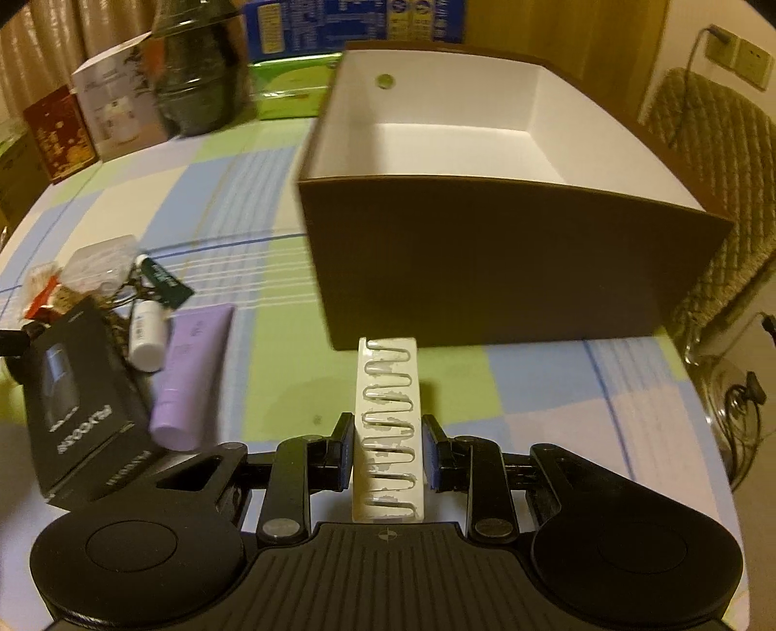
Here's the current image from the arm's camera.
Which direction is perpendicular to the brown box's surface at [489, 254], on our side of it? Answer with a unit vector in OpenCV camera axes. (0.05, 0.79, -0.61)
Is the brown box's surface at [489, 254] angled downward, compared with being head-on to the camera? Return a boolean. True
